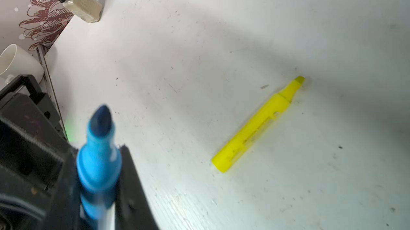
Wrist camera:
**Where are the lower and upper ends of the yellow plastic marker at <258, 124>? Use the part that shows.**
<216, 167> and <303, 77>

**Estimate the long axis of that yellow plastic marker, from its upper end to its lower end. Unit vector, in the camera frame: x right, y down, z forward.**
x=-0.68, y=0.73, z=0.11

